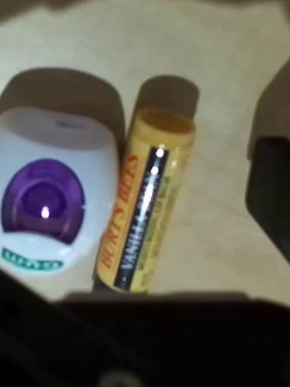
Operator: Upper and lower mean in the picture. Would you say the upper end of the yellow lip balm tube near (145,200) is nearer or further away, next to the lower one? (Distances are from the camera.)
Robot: Nearer.
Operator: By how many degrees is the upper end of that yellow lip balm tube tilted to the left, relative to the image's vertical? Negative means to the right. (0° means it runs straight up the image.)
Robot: -13
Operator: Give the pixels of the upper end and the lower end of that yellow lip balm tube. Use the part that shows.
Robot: (166,106) and (123,297)
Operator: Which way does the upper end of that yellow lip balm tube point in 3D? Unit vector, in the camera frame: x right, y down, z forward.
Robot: [0.20, -0.84, -0.50]
